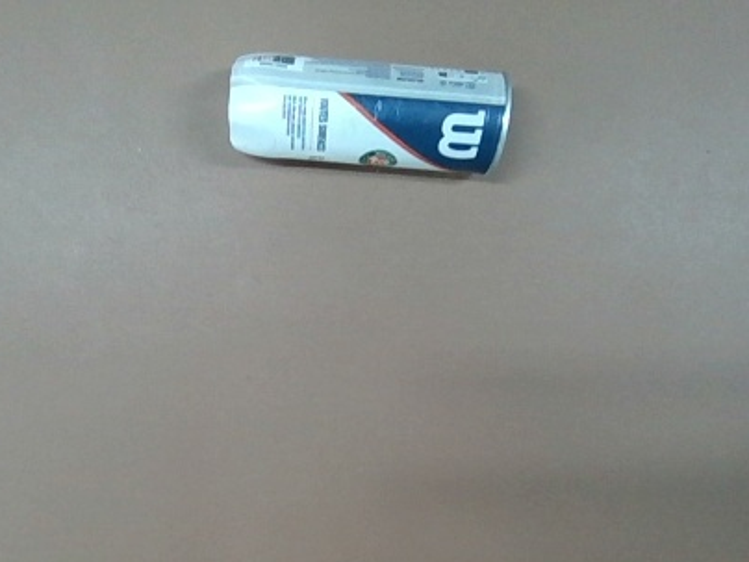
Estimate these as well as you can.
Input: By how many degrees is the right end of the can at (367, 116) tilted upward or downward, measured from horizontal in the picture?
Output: 6° down.
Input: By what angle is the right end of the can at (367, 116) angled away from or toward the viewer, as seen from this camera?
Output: 2° away.
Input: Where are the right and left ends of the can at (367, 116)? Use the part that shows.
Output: (507, 130) and (229, 103)
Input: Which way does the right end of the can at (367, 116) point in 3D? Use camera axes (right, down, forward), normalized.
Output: x=0.99, y=0.10, z=0.07
